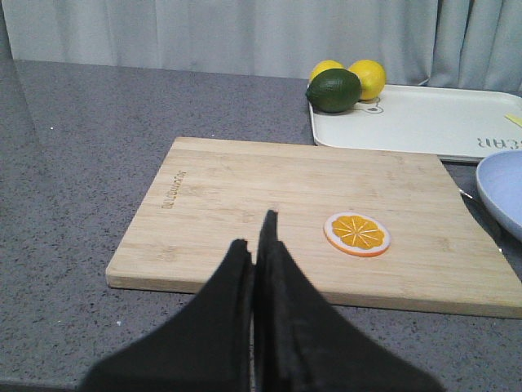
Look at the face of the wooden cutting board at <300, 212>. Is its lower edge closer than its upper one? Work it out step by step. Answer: Normal (right, down, forward): x=0.05, y=-0.82, z=-0.57
Result: yes
